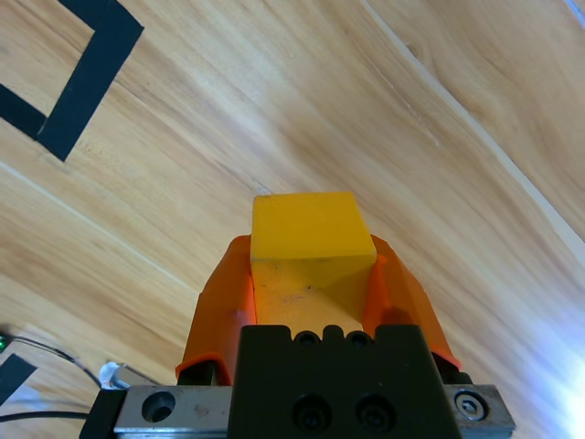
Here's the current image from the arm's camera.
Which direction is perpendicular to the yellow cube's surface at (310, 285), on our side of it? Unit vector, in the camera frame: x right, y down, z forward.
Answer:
[0.03, 0.55, -0.83]
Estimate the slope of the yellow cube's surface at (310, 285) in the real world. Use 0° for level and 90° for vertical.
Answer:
7°
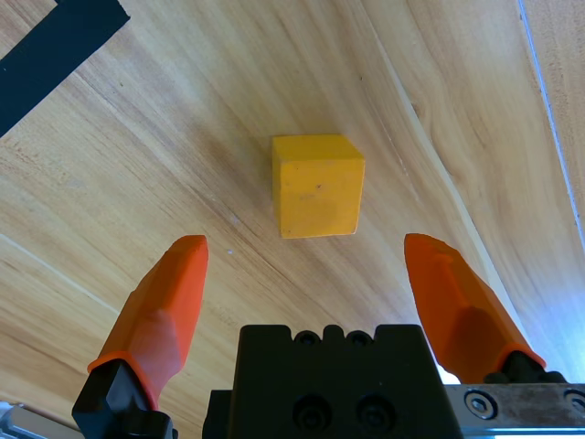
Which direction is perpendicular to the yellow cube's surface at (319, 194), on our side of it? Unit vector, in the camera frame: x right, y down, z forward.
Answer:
[0.17, 0.48, -0.86]
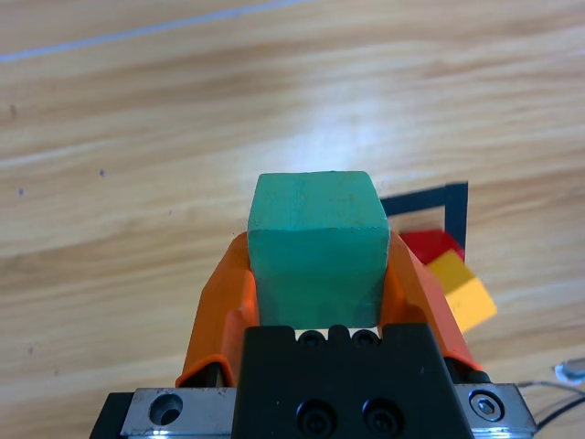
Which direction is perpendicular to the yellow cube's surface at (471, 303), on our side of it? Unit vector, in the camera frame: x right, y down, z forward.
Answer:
[0.08, 0.40, -0.91]
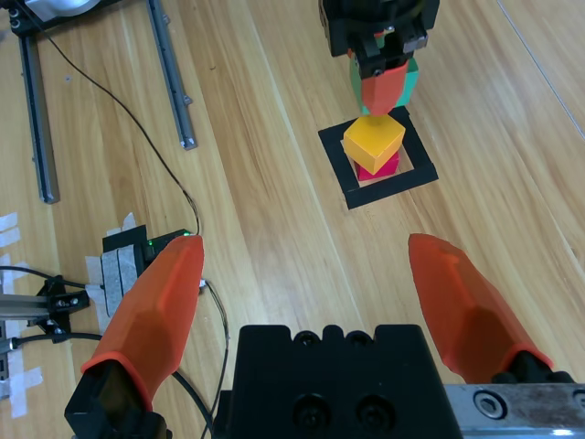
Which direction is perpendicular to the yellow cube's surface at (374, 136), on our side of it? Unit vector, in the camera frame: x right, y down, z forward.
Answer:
[-0.13, -0.25, -0.96]
